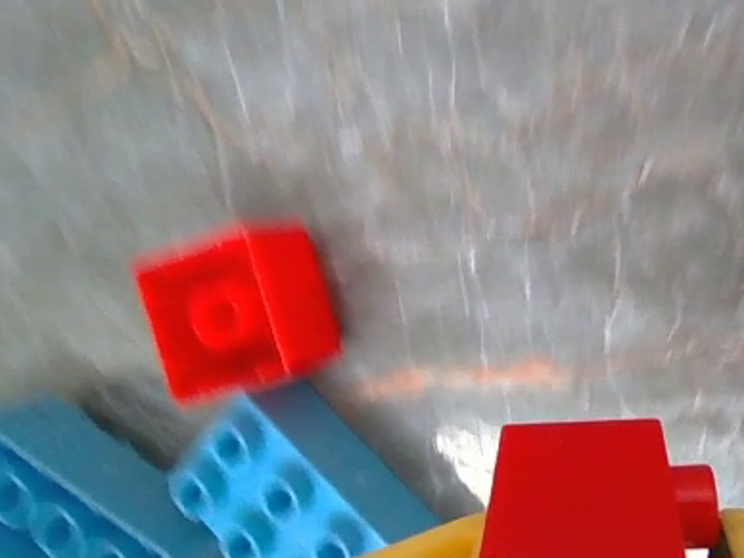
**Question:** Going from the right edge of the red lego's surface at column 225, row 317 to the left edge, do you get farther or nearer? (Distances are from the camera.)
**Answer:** Farther.

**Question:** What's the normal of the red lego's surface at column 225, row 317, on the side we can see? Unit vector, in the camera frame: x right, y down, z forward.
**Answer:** x=-0.48, y=0.17, z=-0.86

